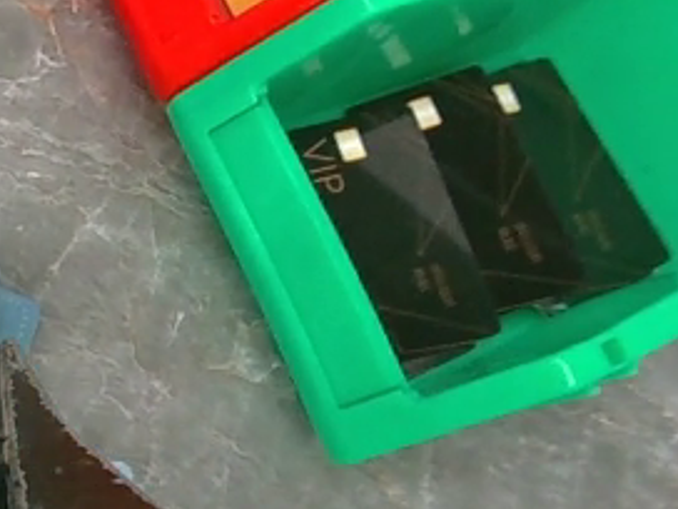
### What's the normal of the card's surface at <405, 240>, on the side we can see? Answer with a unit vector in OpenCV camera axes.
(0.39, -0.29, -0.87)

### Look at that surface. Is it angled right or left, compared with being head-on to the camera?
right

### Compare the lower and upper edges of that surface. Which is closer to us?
lower

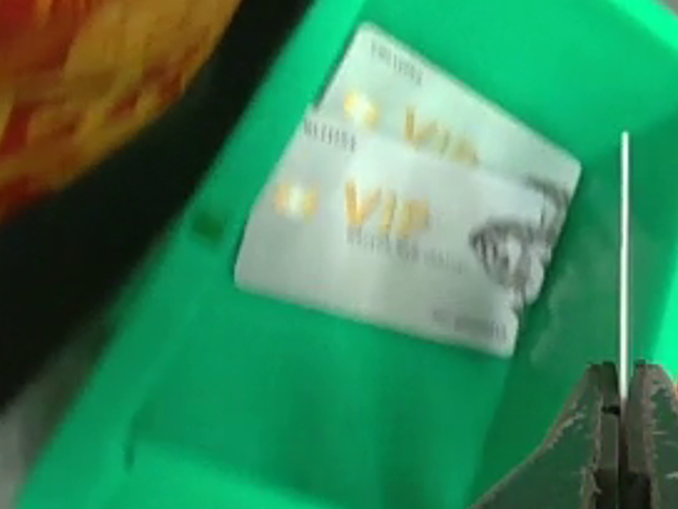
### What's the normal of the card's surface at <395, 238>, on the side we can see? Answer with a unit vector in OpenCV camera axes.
(0.29, -0.14, -0.95)

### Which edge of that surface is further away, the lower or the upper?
upper

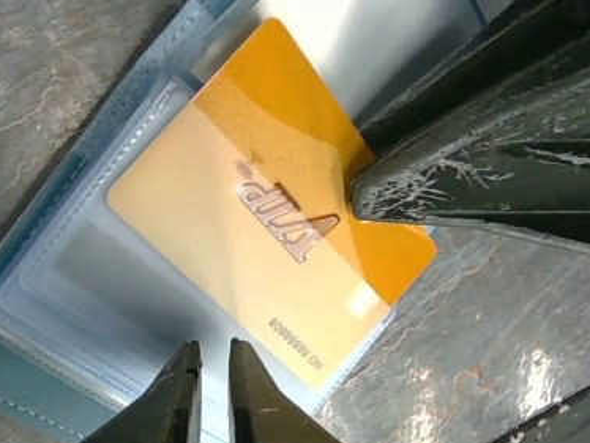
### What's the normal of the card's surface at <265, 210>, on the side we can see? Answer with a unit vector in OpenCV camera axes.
(0.51, 0.26, -0.82)

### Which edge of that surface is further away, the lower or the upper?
lower

